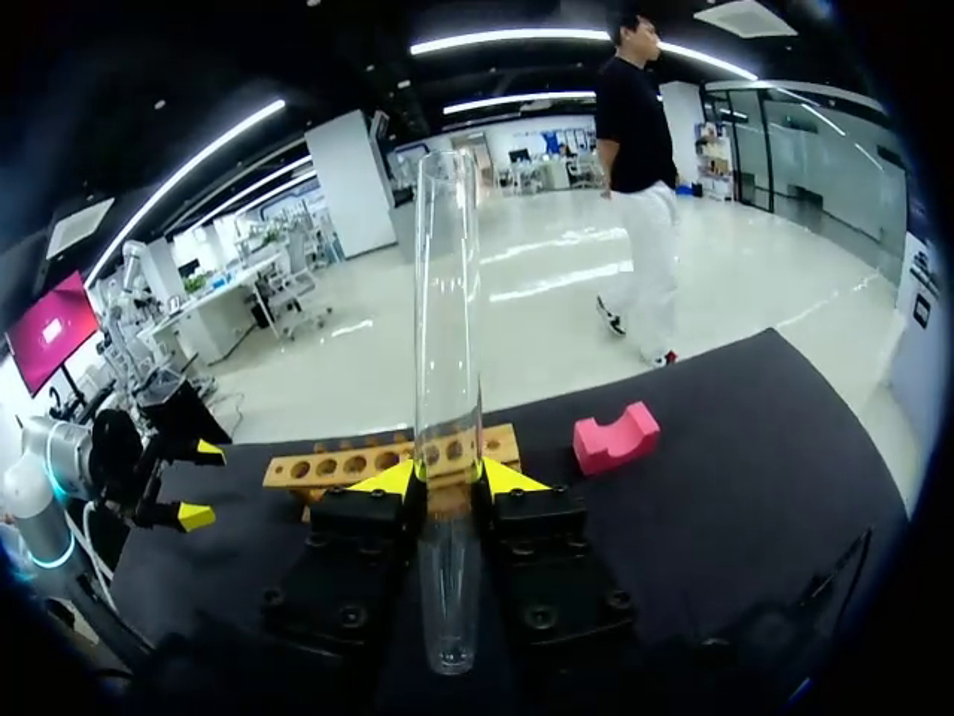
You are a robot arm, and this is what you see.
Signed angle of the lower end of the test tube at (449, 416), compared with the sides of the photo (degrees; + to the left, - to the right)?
-1
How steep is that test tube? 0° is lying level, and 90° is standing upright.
49 degrees
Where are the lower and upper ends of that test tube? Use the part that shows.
(454, 674) and (449, 151)
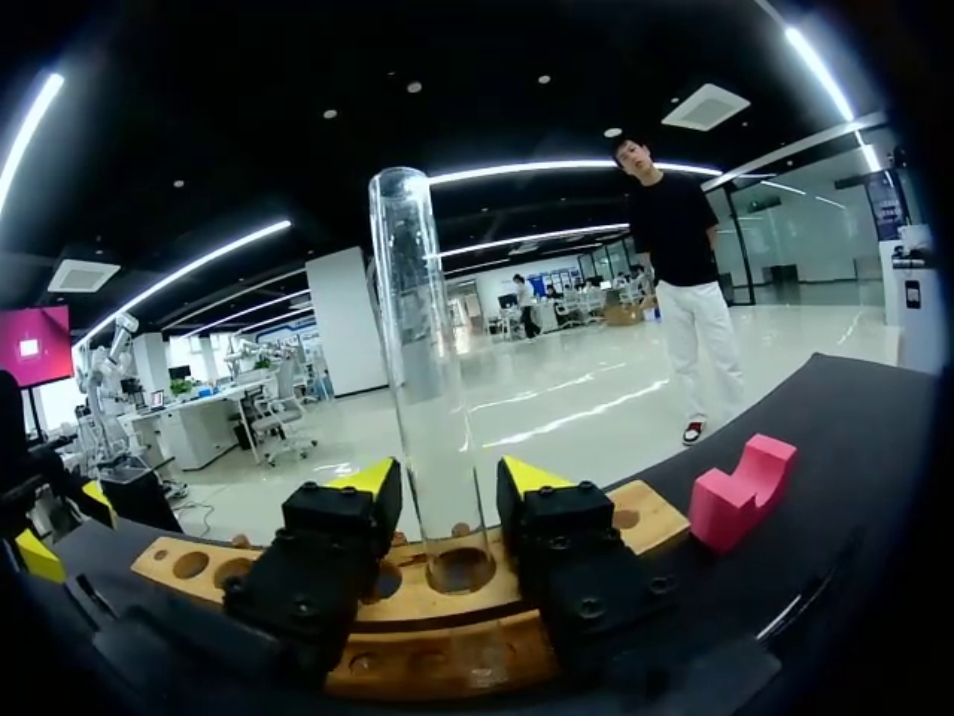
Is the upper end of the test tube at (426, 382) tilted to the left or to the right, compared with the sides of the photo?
left
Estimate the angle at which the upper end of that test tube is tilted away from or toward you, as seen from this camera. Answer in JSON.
{"direction": "away", "degrees": 5}
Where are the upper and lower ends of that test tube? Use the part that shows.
(395, 168) and (468, 592)
